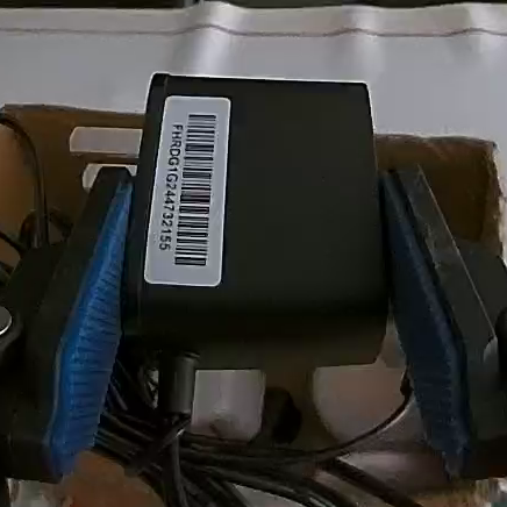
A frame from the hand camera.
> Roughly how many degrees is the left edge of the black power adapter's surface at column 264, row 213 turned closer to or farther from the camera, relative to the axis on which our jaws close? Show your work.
Normal (right, down, forward): [0.09, -0.44, -0.89]
Line between the fingertips: [1.00, 0.00, 0.00]
Result: 5° closer to the camera
